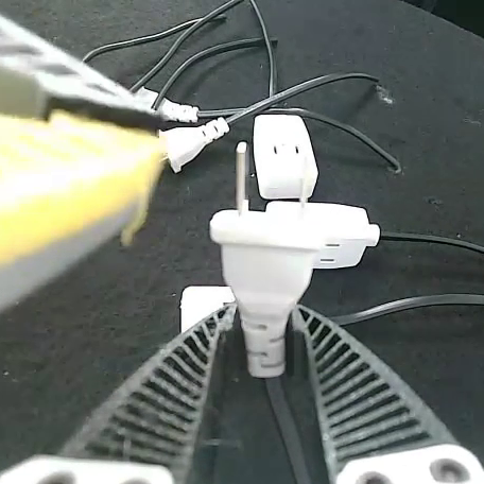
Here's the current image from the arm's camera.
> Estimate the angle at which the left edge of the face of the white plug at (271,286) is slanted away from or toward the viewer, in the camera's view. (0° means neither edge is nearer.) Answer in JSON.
{"direction": "away", "degrees": 4}
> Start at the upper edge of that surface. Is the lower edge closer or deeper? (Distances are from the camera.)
deeper
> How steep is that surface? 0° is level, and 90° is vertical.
65°
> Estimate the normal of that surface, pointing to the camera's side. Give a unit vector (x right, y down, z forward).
(-0.12, 0.51, -0.85)
